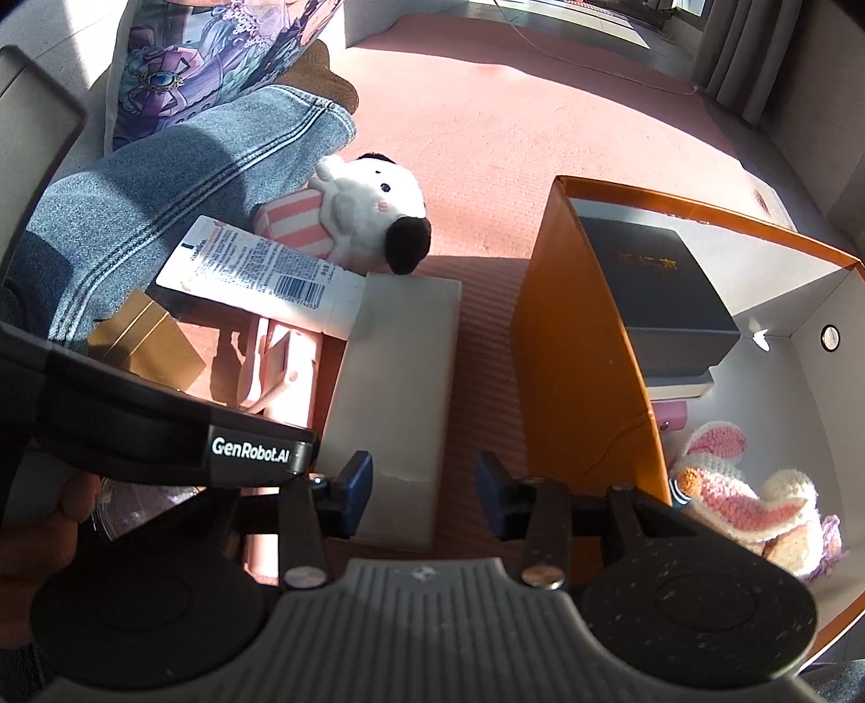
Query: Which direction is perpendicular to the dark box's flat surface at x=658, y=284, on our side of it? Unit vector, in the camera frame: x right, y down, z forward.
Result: x=0.05, y=-0.57, z=-0.82
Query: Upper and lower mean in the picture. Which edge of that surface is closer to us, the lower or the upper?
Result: lower
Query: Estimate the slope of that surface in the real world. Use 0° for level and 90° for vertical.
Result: 4°
